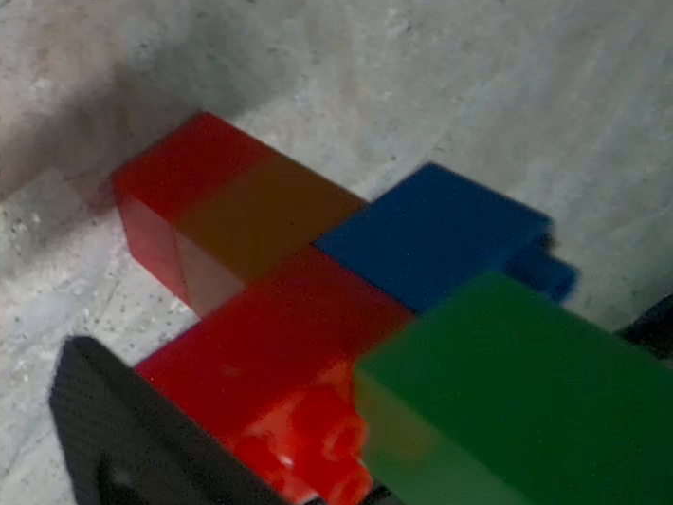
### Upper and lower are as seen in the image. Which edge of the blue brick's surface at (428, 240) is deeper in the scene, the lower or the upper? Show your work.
Normal (right, down, forward): x=0.13, y=-0.56, z=-0.82
Result: The upper edge.

